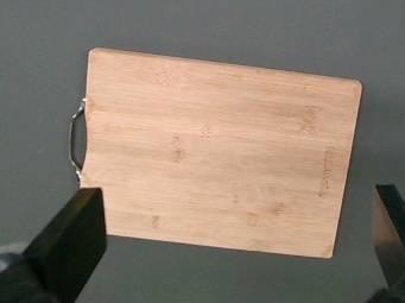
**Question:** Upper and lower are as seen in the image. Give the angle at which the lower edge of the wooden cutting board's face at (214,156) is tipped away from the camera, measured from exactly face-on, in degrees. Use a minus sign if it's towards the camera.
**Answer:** 24

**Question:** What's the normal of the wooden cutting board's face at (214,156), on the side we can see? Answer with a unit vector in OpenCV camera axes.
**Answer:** x=-0.14, y=0.39, z=-0.91

